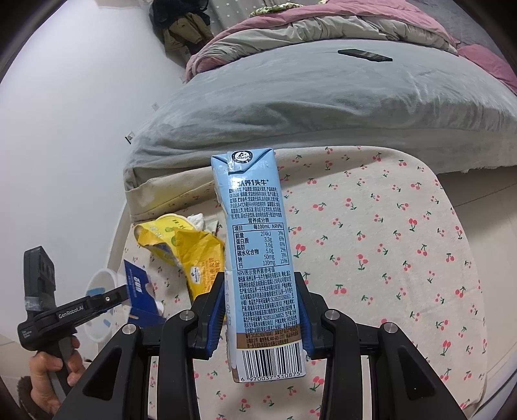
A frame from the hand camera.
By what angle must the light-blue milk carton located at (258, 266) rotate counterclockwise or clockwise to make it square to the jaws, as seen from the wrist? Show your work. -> Ends: upper (246, 149); lower (271, 381)
Axis, lower to upper (right, down, forward): [-0.11, -0.93, 0.36]
Fingers: [0.00, -0.18, 0.98]
Result: turn it 7 degrees CW
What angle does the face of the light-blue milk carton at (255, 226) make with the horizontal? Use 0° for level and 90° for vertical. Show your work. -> Normal (right, down, forward): [0.12, -0.34, -0.93]
Up: [-0.33, -0.54, -0.77]
Result: 30 degrees
